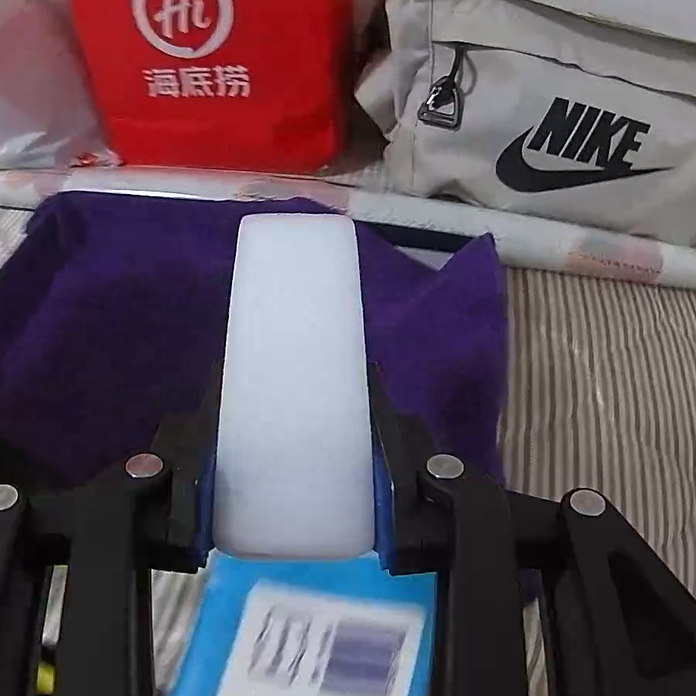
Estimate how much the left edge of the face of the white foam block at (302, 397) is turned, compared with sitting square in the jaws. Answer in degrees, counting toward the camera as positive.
-5
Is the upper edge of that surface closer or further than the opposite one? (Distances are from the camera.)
further
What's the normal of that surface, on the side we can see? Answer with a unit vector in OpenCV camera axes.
x=0.01, y=-0.39, z=-0.92
